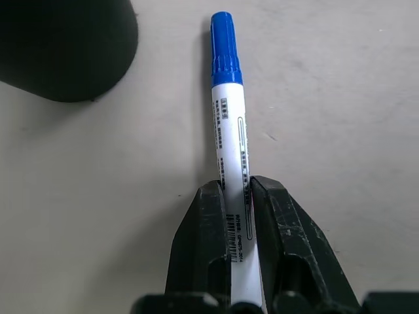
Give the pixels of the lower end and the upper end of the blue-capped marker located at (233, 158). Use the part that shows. (247, 306) and (220, 12)
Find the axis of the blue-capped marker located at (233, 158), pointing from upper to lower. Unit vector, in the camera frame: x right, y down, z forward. [0.09, 1.00, -0.05]
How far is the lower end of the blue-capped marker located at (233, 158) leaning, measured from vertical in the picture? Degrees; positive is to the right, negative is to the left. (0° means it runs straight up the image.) 5
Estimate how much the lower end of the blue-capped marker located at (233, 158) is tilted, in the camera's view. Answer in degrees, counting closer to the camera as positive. 3
